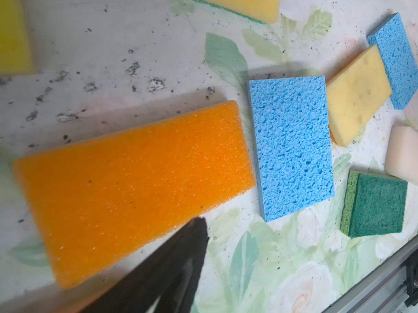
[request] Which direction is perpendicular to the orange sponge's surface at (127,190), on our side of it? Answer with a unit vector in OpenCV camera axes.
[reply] (0.26, 0.16, -0.95)
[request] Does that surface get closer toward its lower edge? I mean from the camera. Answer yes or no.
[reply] No
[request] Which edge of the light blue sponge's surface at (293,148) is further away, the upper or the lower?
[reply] Lower
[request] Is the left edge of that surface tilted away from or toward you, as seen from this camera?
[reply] Toward
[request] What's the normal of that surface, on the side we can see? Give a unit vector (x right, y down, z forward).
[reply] (0.09, 0.21, -0.97)
